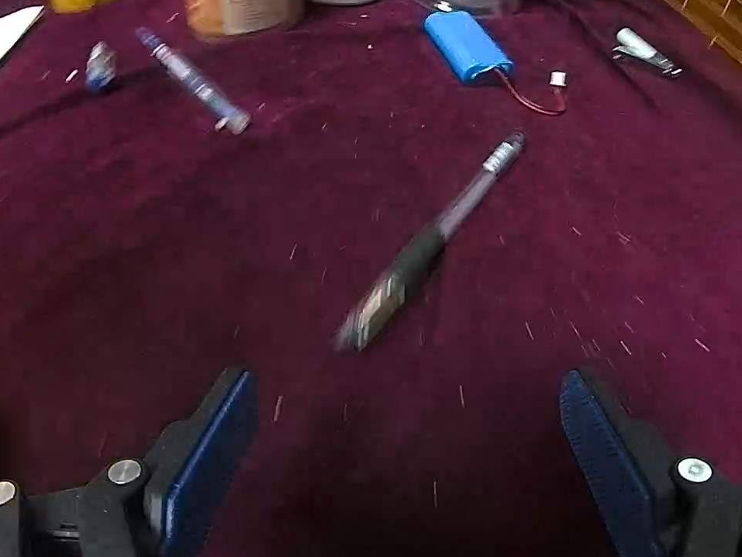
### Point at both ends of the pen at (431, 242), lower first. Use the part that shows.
(341, 351) and (521, 133)

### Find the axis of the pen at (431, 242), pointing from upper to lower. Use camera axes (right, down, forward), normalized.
x=-0.59, y=0.67, z=-0.45

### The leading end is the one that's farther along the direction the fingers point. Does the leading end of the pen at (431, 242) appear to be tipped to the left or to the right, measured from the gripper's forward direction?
right

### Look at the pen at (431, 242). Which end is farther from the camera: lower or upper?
upper

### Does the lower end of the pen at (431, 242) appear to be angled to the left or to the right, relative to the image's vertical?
left

